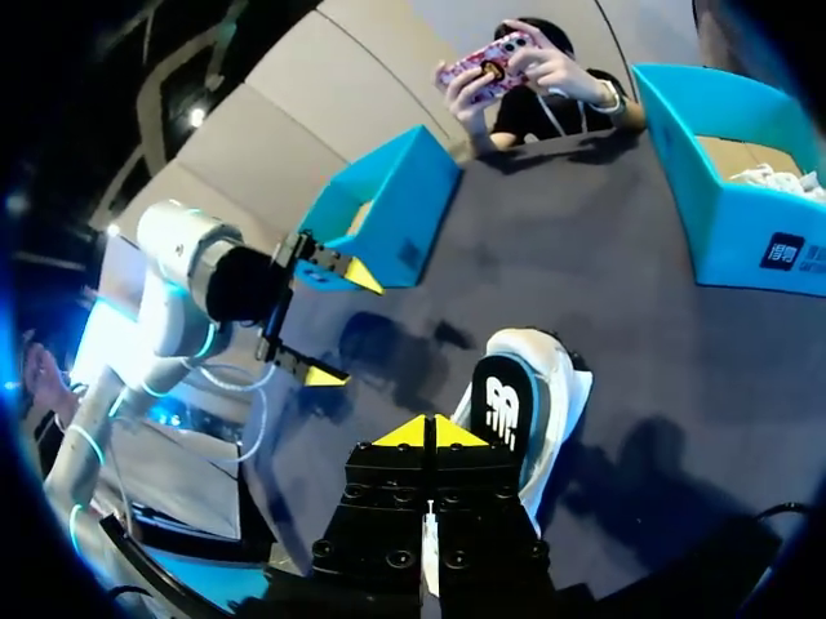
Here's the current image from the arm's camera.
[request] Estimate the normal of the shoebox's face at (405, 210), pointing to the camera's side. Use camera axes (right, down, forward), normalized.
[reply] x=0.72, y=0.04, z=-0.70
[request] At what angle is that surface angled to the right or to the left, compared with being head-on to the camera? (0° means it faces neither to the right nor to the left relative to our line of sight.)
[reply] 45 degrees right
